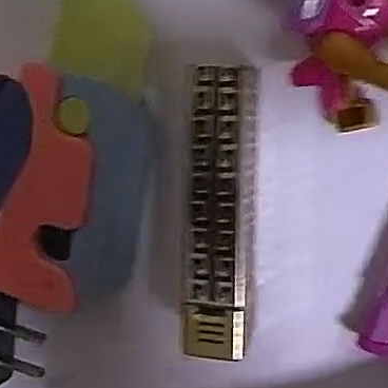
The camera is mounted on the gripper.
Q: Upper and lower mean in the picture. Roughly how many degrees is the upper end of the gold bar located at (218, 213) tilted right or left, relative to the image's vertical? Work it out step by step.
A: Ends: upper (228, 64); lower (211, 360)
Result: Right by 3°.
